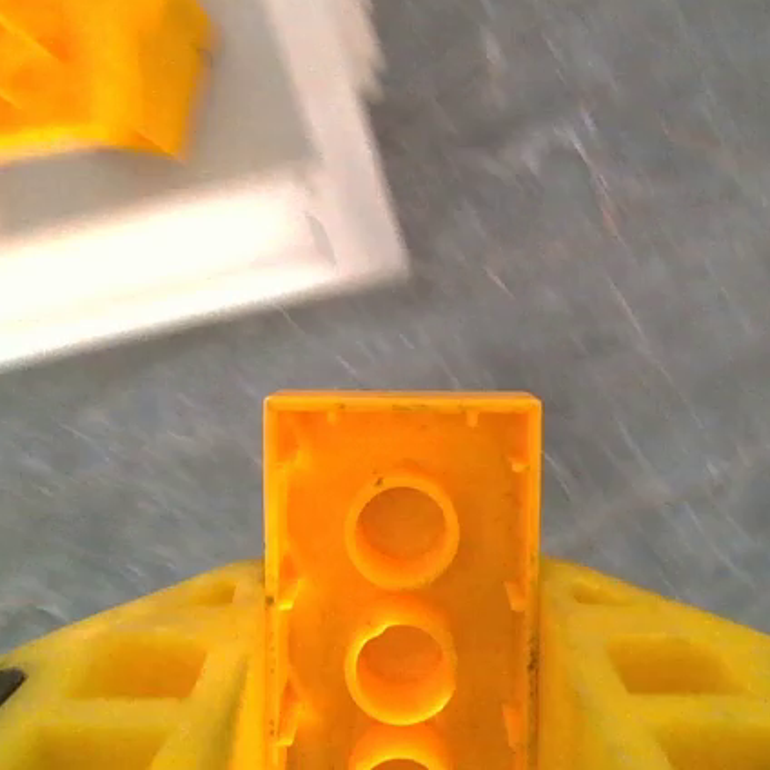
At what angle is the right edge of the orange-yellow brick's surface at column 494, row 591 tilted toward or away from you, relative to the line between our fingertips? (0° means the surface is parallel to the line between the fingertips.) 3° toward
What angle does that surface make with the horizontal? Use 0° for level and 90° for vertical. 7°
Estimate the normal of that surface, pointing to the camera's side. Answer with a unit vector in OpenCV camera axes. x=-0.08, y=0.05, z=-1.00
